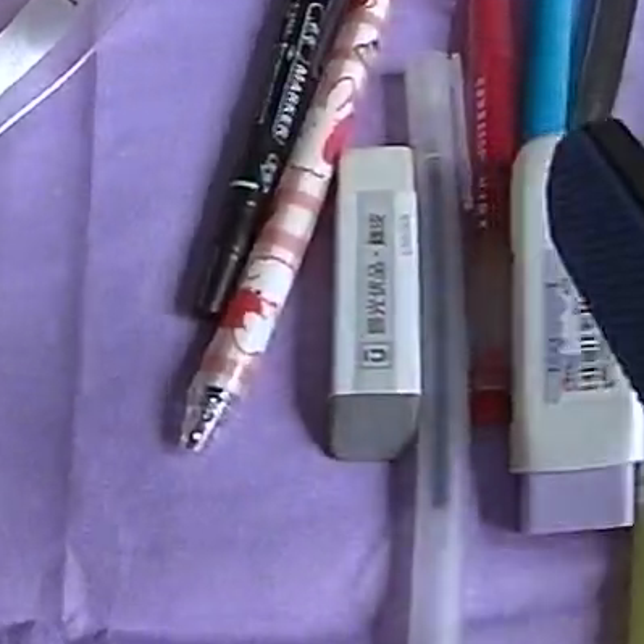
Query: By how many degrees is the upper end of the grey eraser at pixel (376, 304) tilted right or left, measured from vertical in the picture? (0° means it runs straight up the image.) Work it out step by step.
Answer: Ends: upper (374, 146); lower (373, 461)
Result: 0°
